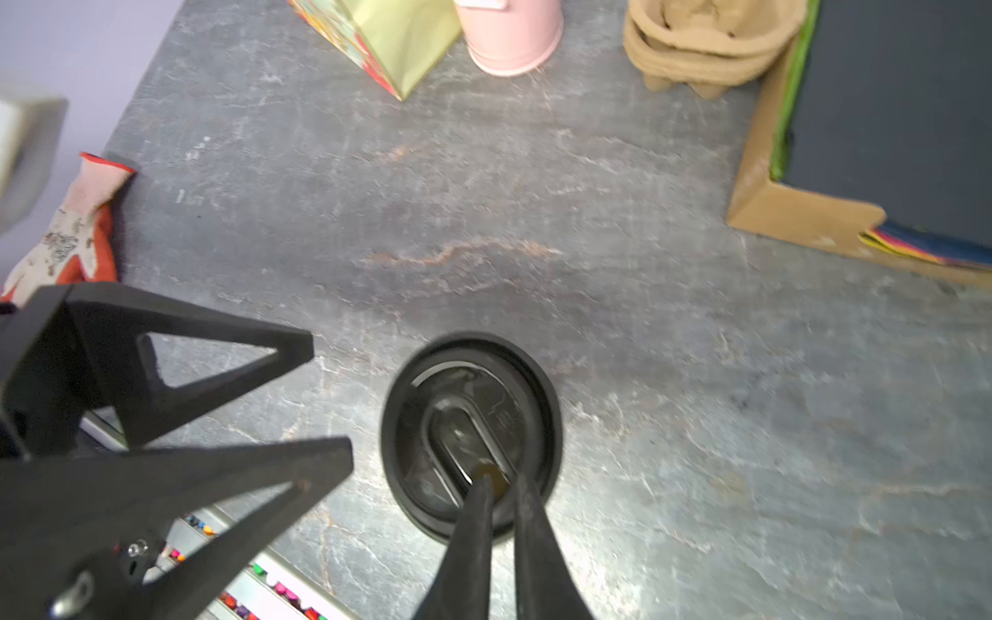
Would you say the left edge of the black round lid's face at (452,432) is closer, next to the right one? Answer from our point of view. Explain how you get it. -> Normal (right, down, forward): x=-0.25, y=-0.20, z=-0.95
Result: No.
